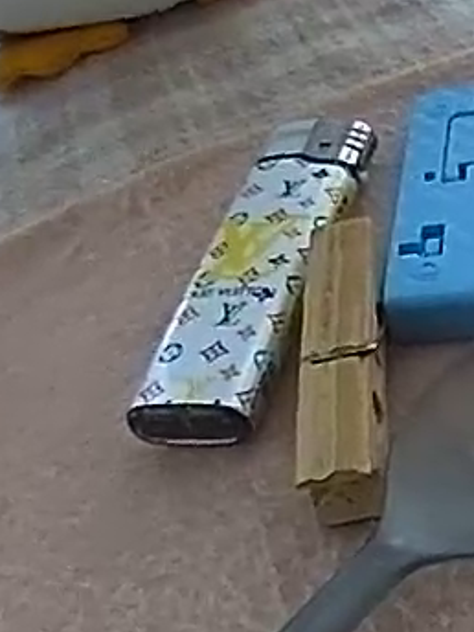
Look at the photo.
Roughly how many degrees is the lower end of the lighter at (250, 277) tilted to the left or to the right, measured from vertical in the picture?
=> To the left by 23°.
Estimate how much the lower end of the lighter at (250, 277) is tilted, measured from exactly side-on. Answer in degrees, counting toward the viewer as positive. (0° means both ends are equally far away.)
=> 46
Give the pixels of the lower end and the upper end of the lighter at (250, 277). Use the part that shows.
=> (182, 454) and (327, 105)
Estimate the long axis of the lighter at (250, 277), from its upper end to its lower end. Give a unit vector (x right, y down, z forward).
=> (-0.26, 0.69, -0.68)
